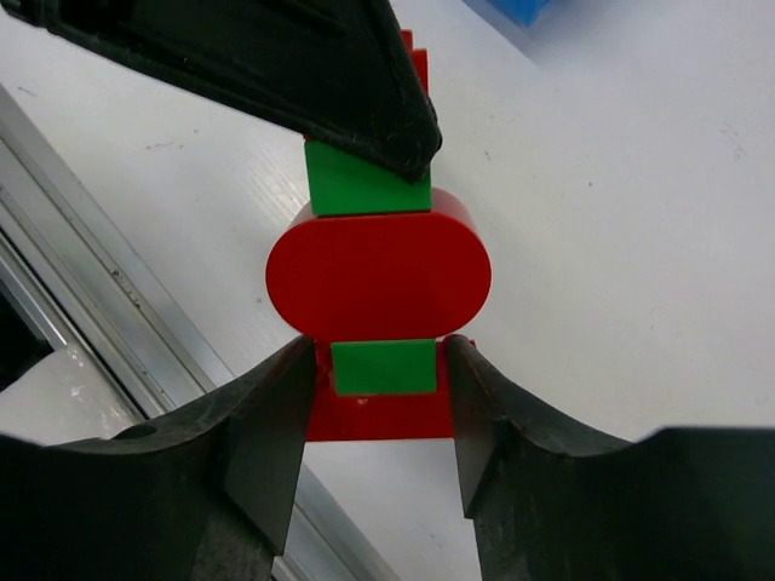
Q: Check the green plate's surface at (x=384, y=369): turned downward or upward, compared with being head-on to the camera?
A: Down
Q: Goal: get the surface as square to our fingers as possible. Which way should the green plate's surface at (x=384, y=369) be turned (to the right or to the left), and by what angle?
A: Turn it 1° right
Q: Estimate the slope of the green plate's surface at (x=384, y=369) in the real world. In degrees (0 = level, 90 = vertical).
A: 26°
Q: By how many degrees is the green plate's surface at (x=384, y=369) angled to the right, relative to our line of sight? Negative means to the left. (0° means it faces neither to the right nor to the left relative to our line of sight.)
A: -3
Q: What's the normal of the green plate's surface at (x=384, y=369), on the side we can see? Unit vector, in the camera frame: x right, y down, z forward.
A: [-0.05, 0.29, -0.96]
